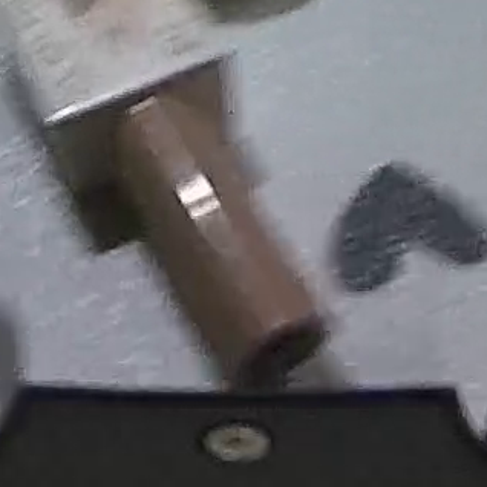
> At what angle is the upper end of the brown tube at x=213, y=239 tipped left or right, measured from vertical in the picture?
28 degrees left
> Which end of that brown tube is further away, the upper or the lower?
the upper end
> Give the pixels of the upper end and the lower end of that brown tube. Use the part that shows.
x=142, y=102 and x=287, y=374
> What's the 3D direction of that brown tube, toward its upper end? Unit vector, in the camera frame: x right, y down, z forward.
(-0.41, -0.76, 0.50)
